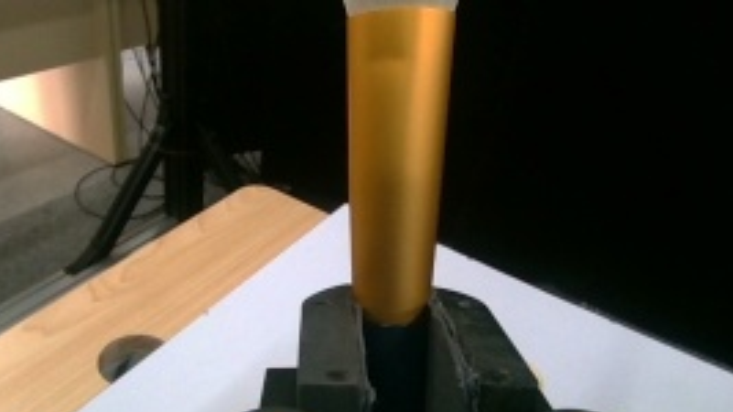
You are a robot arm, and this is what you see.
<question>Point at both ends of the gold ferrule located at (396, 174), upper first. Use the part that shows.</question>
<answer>(401, 7) and (392, 323)</answer>
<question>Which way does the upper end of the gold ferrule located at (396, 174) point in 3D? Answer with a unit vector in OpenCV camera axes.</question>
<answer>(0.00, -0.96, -0.29)</answer>
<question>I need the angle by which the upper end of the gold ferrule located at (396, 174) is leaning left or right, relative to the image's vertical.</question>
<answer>Right by 2 degrees.</answer>
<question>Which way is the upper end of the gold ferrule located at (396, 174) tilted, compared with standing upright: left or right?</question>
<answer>Left.</answer>
